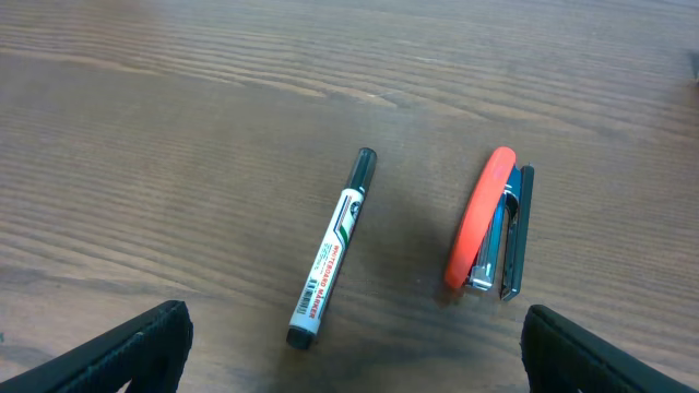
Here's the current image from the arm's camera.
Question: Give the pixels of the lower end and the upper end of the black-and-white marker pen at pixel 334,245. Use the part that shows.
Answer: 295,347 and 371,149

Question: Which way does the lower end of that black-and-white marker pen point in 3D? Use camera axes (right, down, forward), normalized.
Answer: (-0.31, 0.79, -0.52)

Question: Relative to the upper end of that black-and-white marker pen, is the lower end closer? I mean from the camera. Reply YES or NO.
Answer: YES

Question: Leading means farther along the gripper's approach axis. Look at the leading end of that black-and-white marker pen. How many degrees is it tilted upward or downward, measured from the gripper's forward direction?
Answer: Up by 31 deg

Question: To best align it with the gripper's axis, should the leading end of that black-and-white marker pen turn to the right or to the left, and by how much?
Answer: Turn it left by 20 deg

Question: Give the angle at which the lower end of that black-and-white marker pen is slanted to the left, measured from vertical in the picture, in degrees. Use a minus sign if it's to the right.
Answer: 21

